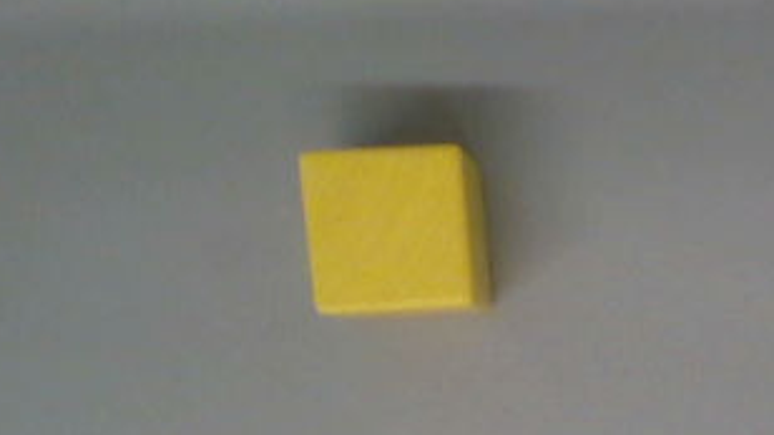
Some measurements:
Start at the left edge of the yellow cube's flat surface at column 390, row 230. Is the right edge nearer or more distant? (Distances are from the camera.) nearer
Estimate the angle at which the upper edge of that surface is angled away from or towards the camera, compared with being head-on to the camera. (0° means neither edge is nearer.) 5 degrees away from the camera
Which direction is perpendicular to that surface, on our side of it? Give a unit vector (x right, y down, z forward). [-0.17, -0.10, -0.98]
